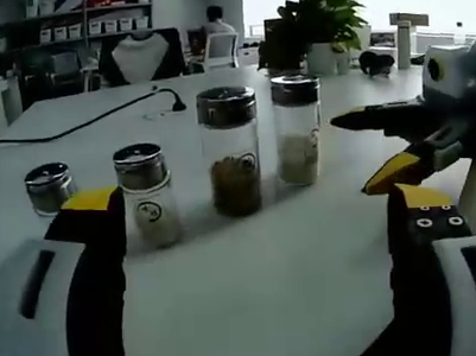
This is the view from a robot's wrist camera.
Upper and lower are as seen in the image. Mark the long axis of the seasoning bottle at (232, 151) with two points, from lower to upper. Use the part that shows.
(240, 215) and (225, 86)
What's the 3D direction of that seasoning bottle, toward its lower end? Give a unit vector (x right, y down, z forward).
x=0.10, y=0.85, z=0.52
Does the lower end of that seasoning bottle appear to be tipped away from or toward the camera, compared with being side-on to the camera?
Away from the camera.
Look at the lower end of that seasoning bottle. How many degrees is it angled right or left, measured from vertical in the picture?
7° right.
